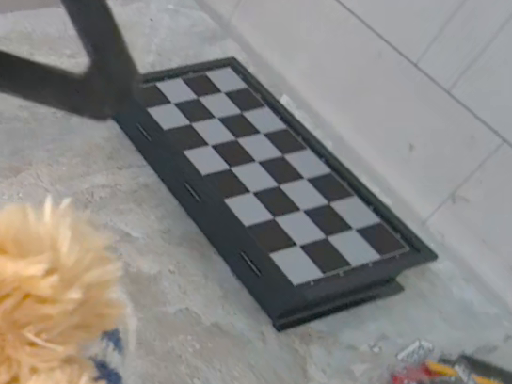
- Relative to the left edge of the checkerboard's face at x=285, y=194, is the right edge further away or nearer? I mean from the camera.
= further away
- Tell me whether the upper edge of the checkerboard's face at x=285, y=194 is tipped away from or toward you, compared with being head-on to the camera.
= away
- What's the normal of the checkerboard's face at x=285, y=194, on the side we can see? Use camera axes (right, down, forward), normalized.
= [0.41, -0.70, -0.59]
